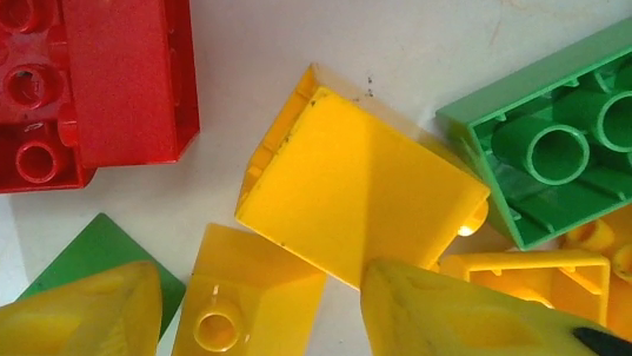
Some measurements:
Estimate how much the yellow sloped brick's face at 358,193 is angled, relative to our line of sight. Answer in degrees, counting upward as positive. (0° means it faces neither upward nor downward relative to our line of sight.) -20
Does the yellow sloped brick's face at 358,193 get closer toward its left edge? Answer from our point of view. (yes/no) Yes
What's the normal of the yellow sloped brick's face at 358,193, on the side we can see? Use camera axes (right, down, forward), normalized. x=0.10, y=0.30, z=-0.95
